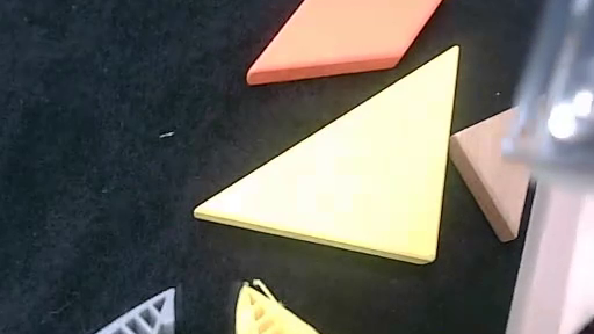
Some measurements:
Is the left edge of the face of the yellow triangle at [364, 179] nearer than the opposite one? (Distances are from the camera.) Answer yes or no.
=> yes
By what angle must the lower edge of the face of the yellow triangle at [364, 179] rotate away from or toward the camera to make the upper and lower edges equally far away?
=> turn it 18 degrees away from the camera
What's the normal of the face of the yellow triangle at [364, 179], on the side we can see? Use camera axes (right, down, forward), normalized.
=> x=0.19, y=-0.32, z=-0.93
